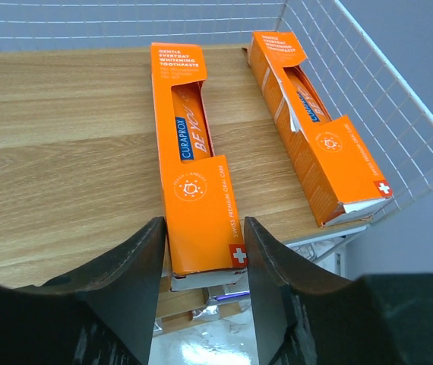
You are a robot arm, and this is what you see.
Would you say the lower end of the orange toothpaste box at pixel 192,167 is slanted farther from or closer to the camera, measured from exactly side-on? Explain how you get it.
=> Ends: lower 214,286; upper 169,41
Axis, upper to lower (right, down, forward): (0.19, 0.84, -0.52)
Result: closer
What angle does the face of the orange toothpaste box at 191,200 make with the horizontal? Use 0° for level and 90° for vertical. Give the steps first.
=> Normal (right, down, forward): (0.06, -0.51, -0.86)
Up: (0.15, -0.52, -0.84)
Result: 5 degrees
